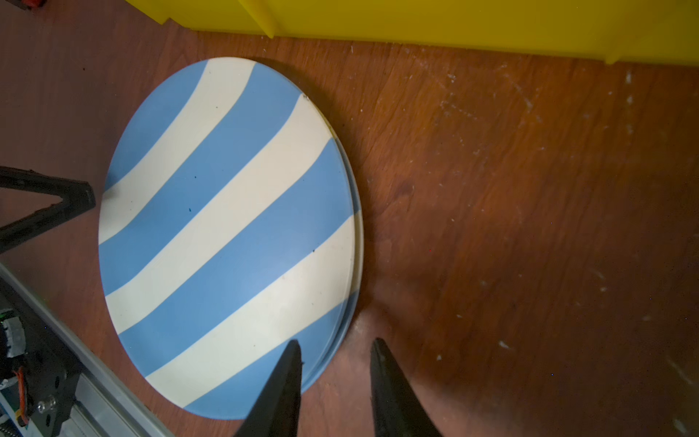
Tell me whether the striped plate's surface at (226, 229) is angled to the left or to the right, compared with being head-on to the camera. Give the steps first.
Normal (right, down, forward): [-0.31, 0.01, -0.95]
Result: To the left
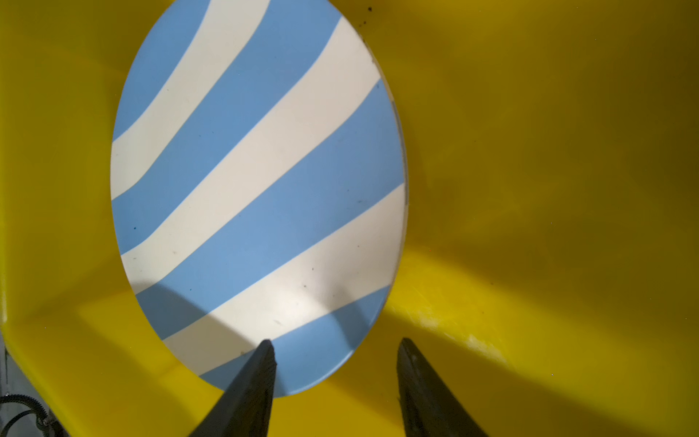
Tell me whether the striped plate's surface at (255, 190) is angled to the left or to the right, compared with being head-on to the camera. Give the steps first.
Normal (right, down, forward): [-0.36, 0.11, -0.93]
Result: To the left
